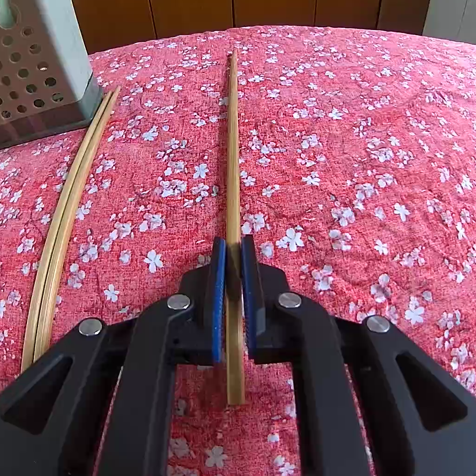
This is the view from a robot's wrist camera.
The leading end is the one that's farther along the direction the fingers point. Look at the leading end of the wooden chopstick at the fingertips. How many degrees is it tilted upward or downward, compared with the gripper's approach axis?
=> up by 36°
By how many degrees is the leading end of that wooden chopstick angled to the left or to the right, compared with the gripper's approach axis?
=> 0°
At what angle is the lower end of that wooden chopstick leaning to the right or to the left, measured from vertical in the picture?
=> 0°
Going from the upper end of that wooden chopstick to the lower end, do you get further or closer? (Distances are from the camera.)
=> closer
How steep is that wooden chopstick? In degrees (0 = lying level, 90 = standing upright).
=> 1°
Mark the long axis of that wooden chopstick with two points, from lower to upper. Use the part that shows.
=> 234,404 and 232,48
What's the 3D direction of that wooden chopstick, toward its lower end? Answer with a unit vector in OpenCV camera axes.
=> [0.02, 0.89, -0.45]
